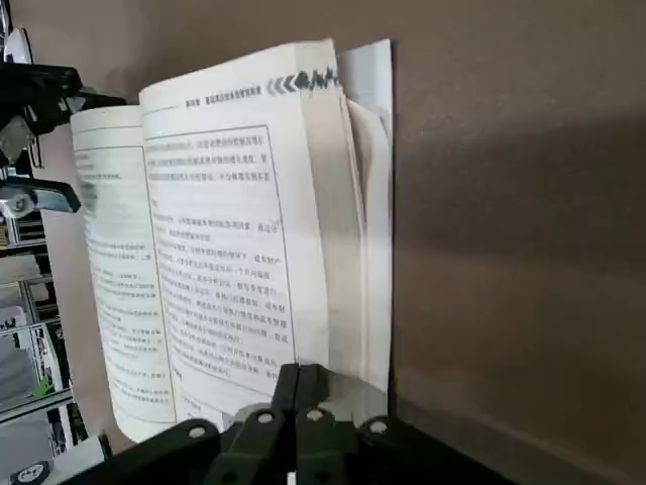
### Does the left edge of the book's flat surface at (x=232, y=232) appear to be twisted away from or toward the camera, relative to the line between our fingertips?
Away.

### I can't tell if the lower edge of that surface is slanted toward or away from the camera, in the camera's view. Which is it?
Away.

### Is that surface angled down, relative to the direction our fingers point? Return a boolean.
True

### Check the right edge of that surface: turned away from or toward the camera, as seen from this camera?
Toward.

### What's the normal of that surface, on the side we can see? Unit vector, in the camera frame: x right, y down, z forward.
(-0.66, 0.21, -0.72)

